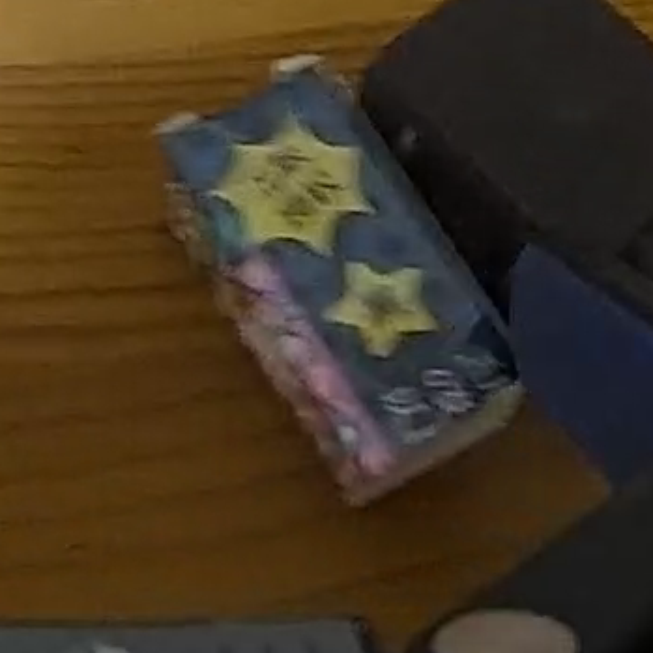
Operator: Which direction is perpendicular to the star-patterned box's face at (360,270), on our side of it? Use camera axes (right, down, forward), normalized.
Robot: x=0.04, y=-0.31, z=-0.95
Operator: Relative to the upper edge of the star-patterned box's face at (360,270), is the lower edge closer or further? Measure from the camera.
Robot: closer
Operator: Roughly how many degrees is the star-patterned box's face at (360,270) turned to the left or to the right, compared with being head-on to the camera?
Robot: 3 degrees to the right
